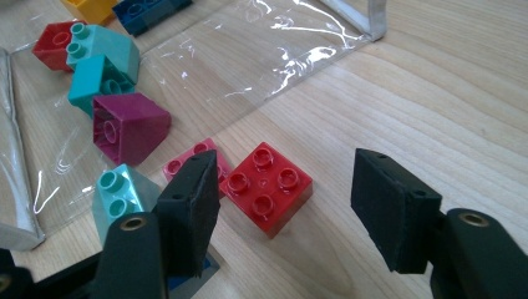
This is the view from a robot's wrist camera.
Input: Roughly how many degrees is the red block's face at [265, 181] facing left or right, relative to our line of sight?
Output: left by 6 deg
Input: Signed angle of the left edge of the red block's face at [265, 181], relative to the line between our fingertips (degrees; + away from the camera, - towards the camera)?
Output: 7
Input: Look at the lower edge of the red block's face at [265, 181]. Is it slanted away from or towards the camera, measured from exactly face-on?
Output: towards
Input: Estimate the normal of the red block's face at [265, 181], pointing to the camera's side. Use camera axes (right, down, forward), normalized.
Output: x=-0.11, y=-0.44, z=-0.89
